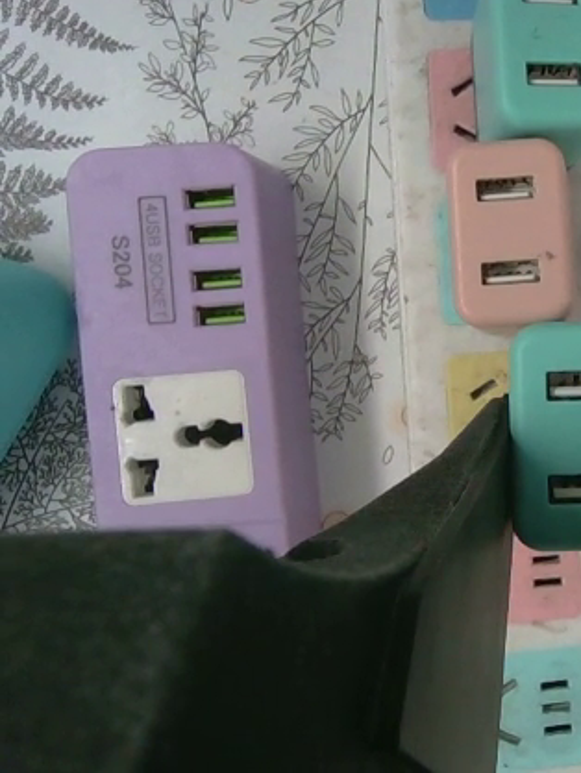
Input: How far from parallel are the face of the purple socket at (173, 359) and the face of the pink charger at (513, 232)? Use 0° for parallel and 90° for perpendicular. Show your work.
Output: Normal (right, down, forward): x=-0.29, y=0.09, z=-0.95
Other normal: x=-0.36, y=0.07, z=-0.93
Result: 4°
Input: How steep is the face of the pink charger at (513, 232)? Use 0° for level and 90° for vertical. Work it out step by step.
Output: Normal (right, down, forward): x=-0.36, y=0.07, z=-0.93
Up: x=-0.30, y=0.09, z=-0.95
Result: 4°
